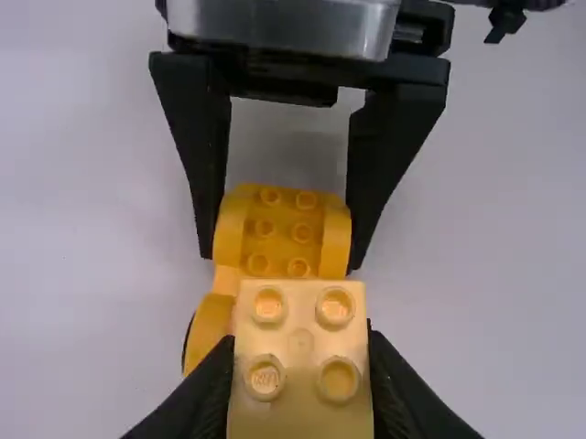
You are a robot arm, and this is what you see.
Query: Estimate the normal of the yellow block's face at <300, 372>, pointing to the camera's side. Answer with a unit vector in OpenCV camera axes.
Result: [-0.03, -0.39, -0.92]
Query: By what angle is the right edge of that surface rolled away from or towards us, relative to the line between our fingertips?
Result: 0 deg
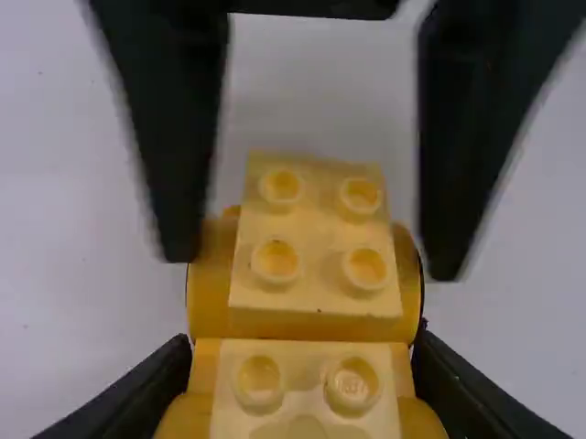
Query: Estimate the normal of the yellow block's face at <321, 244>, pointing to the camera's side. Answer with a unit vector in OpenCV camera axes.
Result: [0.00, -0.53, -0.85]
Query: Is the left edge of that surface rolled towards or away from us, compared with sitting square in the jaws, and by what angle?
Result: towards us by 2 deg
